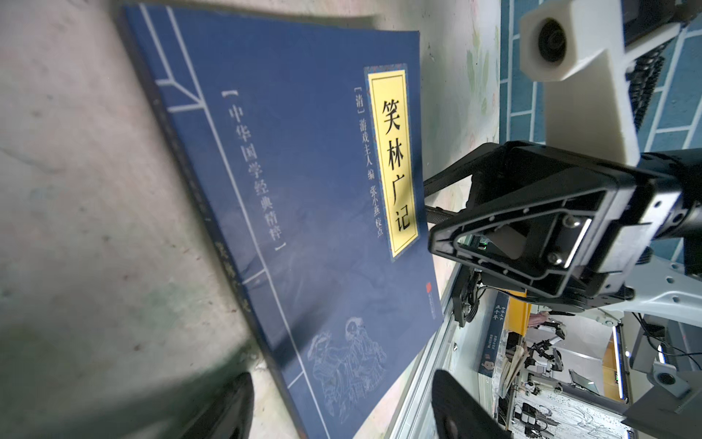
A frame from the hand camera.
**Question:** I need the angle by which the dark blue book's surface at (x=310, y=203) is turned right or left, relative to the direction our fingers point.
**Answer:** Right by 44°.

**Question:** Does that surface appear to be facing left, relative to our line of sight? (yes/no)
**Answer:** No.

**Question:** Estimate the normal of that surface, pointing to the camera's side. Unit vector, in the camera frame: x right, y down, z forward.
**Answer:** (0.72, 0.08, -0.69)

